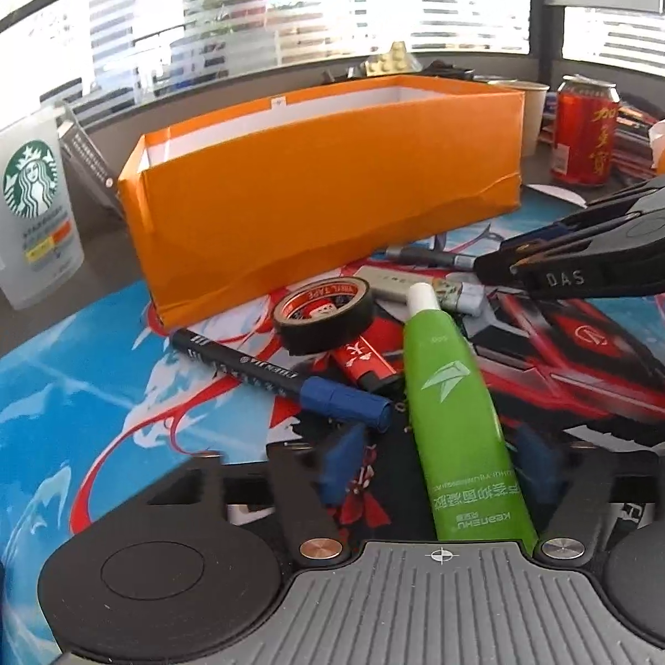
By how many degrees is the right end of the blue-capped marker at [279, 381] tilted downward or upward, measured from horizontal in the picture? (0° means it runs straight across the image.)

21° down

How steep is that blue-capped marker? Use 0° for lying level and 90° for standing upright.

1°

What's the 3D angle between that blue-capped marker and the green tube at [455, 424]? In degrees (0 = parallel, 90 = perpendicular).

58°

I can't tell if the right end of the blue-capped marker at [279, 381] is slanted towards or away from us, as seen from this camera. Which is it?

towards

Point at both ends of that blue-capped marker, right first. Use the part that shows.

[390, 420] and [170, 335]

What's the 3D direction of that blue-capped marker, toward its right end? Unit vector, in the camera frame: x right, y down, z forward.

(0.82, 0.22, -0.53)

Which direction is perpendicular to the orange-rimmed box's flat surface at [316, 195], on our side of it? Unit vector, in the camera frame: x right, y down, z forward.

(0.37, 0.52, -0.77)

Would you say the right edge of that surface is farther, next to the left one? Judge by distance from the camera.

yes

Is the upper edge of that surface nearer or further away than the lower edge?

nearer

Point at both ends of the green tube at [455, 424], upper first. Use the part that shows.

[418, 283] and [493, 564]

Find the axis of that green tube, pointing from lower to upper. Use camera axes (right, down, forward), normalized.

(0.02, -0.62, 0.78)

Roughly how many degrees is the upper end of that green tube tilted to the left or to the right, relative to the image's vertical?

15° left

